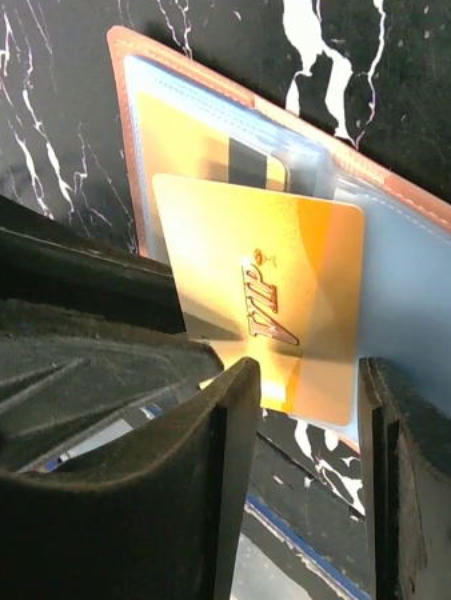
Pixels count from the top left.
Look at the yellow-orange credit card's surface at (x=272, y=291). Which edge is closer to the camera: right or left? The right edge.
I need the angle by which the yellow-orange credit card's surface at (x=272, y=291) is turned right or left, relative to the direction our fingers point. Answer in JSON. {"direction": "left", "degrees": 18}
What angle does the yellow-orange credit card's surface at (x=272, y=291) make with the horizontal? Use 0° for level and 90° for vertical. 24 degrees.
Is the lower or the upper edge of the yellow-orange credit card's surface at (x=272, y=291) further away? The lower edge.
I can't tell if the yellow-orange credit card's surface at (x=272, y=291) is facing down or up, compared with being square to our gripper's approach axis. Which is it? Up.
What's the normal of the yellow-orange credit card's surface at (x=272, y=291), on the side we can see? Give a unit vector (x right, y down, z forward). x=-0.43, y=0.60, z=-0.68
